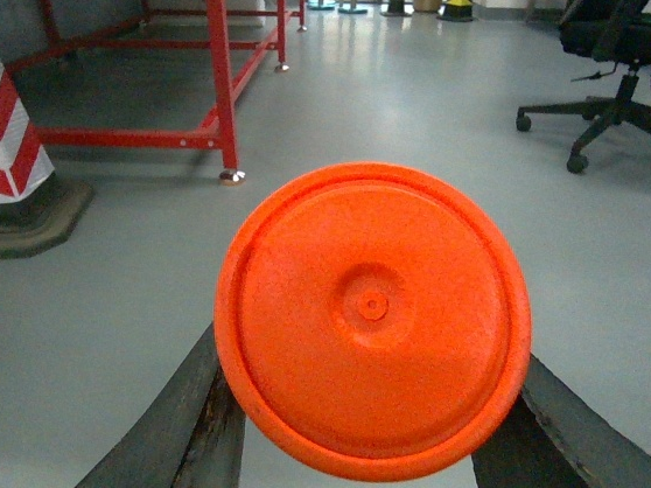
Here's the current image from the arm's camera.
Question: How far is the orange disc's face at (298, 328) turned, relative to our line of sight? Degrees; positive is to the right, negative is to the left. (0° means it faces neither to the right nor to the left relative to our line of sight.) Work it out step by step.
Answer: Normal (right, down, forward): x=-0.02, y=-0.09, z=-1.00
Result: -4

